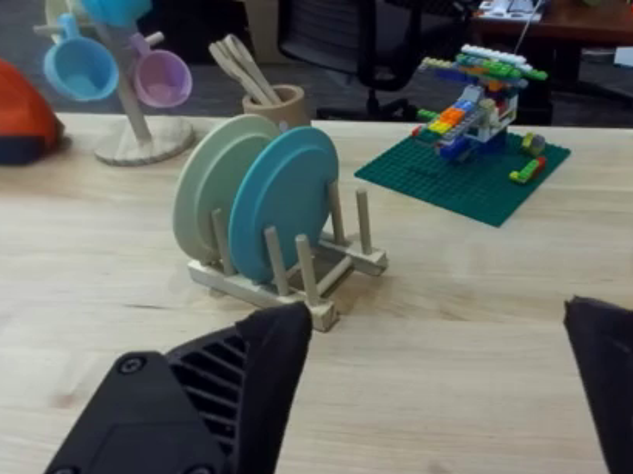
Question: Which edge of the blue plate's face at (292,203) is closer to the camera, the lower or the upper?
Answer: the upper edge

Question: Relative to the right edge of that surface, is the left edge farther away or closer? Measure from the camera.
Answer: closer

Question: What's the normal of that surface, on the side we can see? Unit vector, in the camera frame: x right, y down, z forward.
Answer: [0.79, 0.38, -0.48]

